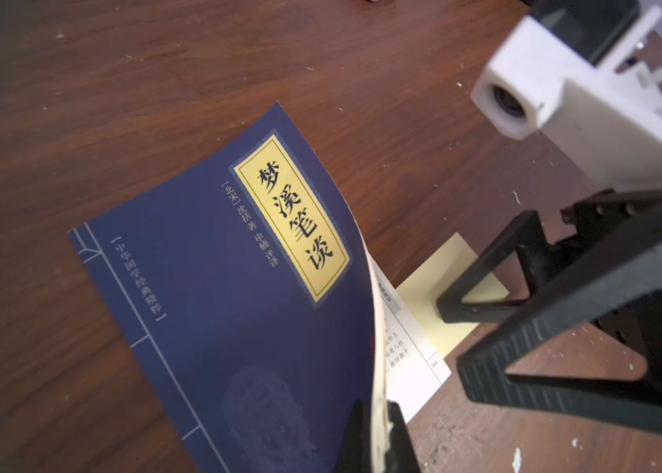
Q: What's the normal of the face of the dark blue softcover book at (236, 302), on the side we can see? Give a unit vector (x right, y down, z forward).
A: x=0.05, y=-0.34, z=-0.94
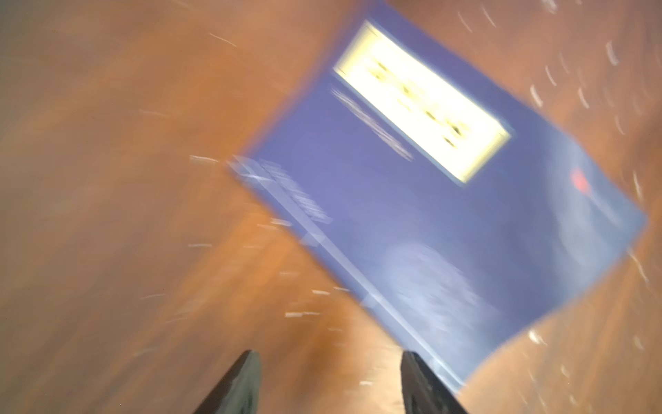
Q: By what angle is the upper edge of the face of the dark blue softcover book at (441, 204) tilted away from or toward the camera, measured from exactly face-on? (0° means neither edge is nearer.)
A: 14 deg away.
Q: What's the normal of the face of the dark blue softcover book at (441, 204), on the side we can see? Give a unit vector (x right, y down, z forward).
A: x=0.05, y=-0.21, z=-0.98
